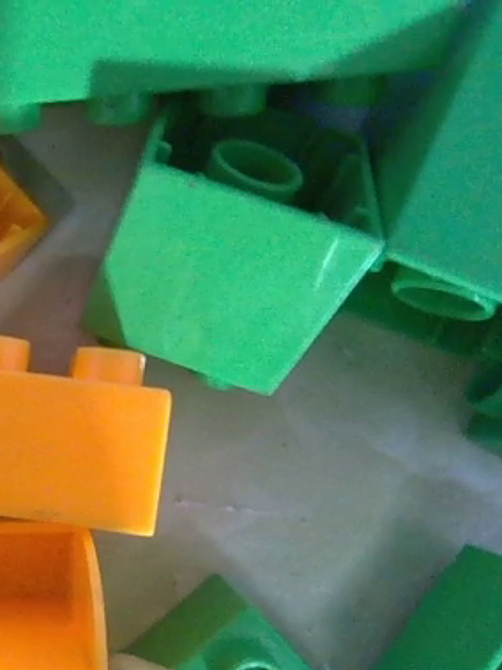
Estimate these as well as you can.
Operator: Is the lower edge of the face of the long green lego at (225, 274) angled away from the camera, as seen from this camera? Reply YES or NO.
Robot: YES
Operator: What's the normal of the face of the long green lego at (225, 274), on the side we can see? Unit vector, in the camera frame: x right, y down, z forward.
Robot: (0.01, 0.57, -0.82)
